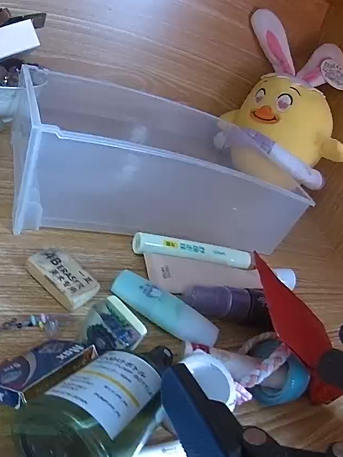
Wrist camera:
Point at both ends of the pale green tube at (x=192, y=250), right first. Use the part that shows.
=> (x=252, y=261) and (x=132, y=240)
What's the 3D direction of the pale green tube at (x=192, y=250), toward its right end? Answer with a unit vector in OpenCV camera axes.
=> [0.86, 0.15, 0.48]
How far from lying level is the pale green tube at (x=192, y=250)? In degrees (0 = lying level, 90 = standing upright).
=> 1 degree
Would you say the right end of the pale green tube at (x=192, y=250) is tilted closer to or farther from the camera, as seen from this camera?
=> farther
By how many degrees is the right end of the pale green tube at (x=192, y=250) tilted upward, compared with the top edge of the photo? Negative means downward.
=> -10
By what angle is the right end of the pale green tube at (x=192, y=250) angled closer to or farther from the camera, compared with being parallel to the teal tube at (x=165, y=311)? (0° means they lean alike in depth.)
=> 28 degrees farther
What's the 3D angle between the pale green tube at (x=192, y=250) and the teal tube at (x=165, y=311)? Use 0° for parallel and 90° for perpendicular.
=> 35 degrees
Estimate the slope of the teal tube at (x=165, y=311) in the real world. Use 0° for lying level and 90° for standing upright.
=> 0 degrees
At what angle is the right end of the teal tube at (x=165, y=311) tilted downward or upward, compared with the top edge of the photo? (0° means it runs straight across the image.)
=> 32 degrees down
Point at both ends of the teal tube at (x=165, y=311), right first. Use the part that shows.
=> (x=216, y=343) and (x=114, y=279)
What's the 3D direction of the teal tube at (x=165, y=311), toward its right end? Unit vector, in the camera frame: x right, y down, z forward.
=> [0.87, 0.50, 0.00]
